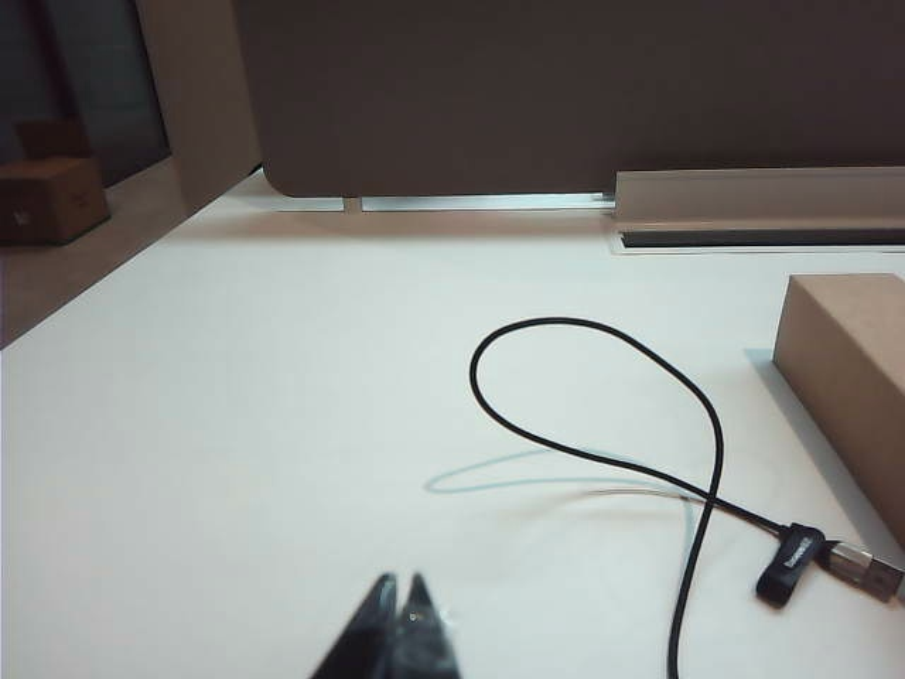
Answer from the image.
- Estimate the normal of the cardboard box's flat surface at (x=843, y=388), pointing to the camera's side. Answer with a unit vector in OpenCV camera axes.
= [-0.99, -0.01, 0.11]
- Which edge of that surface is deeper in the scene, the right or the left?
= Left
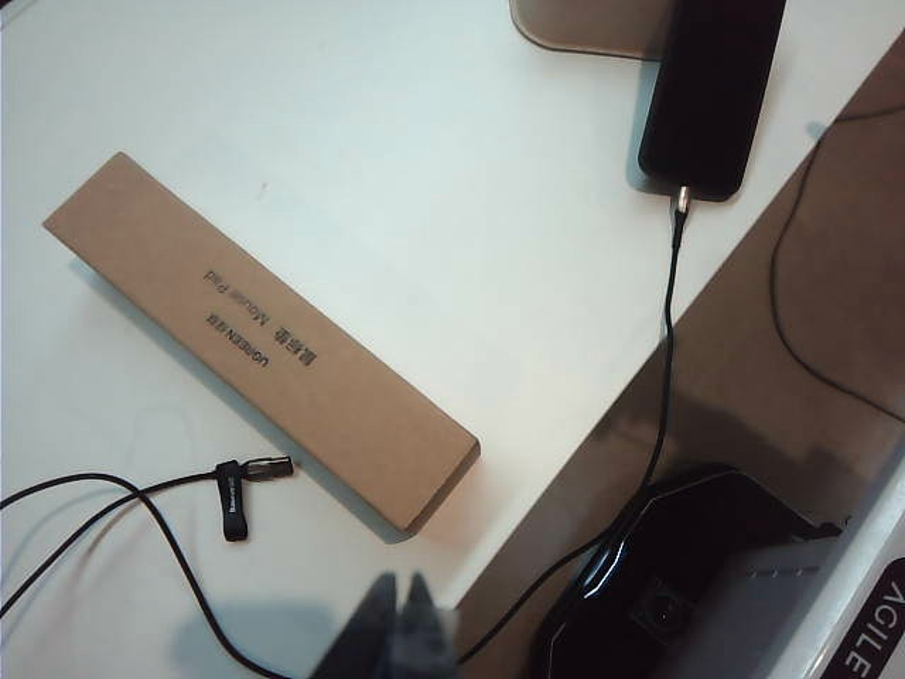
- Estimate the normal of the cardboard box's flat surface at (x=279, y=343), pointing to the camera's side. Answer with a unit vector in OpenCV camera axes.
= [0.00, -0.28, -0.96]
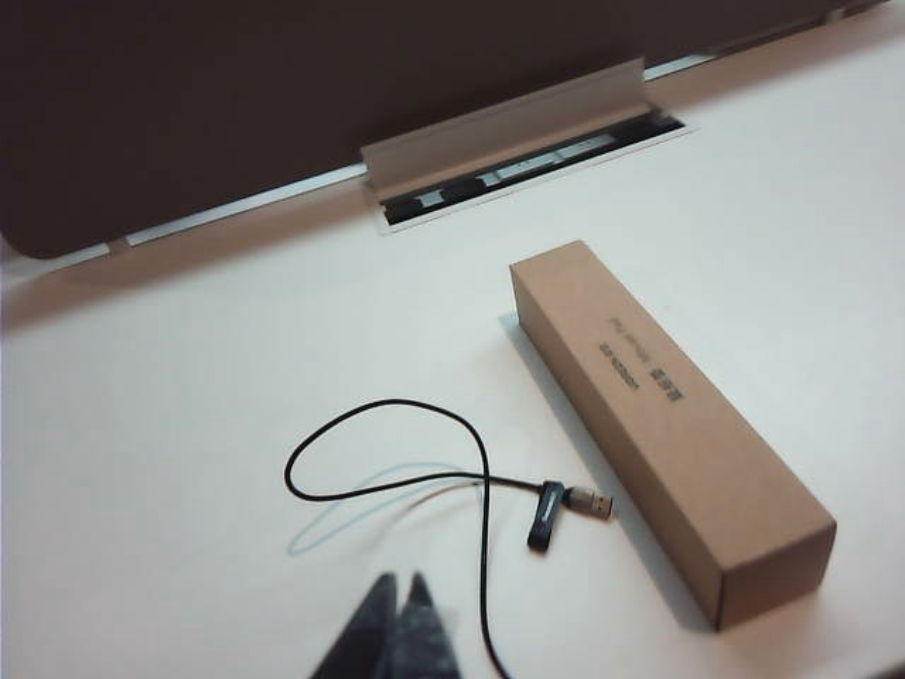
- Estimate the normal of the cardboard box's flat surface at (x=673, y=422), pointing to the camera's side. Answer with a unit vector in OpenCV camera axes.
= [-0.20, -0.72, -0.66]
